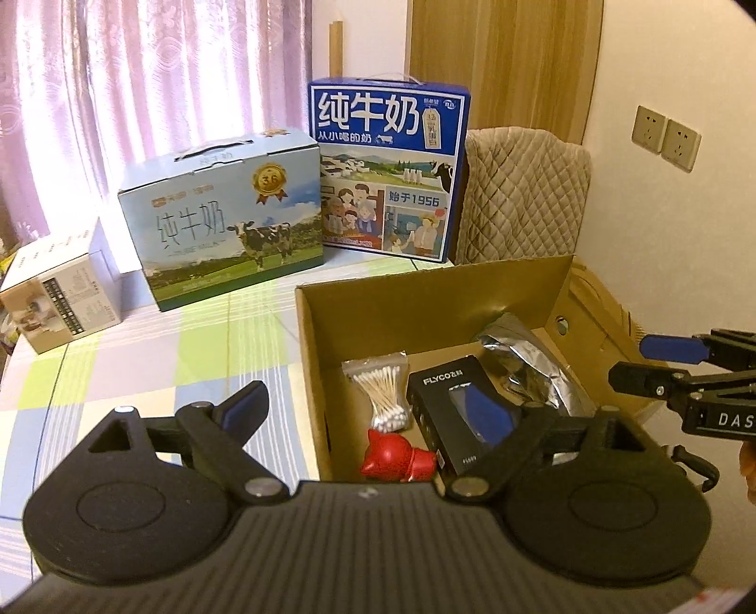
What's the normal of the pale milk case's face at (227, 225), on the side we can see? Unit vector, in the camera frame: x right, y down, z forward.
x=0.47, y=0.62, z=-0.63

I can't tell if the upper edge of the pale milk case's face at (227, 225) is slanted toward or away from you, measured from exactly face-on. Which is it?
Toward me.

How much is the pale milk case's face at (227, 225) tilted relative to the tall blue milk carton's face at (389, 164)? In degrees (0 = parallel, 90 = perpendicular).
40°.

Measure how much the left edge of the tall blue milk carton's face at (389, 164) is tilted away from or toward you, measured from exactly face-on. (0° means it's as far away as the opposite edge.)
Away from me by 10°.

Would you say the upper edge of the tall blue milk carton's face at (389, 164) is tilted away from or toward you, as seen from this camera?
Toward me.

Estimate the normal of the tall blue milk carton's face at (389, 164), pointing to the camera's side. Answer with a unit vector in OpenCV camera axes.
x=-0.20, y=0.65, z=-0.73

